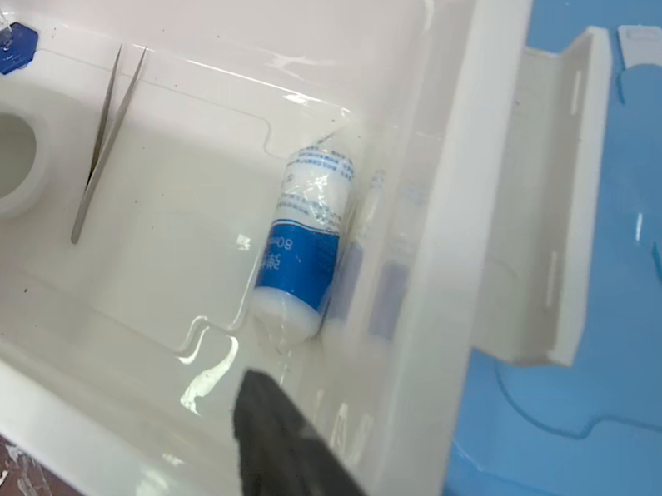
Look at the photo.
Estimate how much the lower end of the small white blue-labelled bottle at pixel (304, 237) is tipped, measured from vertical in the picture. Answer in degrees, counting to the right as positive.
-14
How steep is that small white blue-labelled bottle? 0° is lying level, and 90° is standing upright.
0 degrees
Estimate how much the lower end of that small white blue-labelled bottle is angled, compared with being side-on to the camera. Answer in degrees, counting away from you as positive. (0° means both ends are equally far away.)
-20
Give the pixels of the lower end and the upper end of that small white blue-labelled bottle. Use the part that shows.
(277, 344) and (330, 135)
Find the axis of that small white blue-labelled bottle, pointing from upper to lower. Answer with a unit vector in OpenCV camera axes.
x=-0.26, y=0.91, z=-0.33
